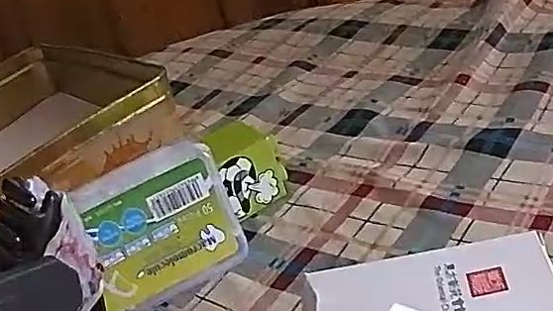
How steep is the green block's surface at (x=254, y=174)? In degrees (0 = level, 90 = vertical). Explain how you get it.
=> Normal (right, down, forward): (0.53, 0.23, -0.82)
Up: (-0.30, -0.85, -0.44)
Result: 90°
